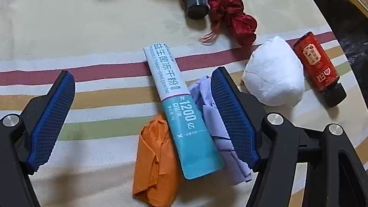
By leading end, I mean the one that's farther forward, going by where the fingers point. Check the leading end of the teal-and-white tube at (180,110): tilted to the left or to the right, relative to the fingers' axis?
left
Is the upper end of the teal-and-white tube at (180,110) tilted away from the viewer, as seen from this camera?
yes
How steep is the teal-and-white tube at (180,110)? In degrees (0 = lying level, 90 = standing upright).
11 deg
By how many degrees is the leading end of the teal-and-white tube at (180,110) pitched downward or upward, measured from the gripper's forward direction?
23 deg up
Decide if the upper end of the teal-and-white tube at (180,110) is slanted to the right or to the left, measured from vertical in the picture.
left
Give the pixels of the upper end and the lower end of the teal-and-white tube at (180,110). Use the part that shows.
(155,43) and (205,175)
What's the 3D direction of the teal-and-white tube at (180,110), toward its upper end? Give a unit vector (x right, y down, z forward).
(-0.33, -0.84, 0.43)
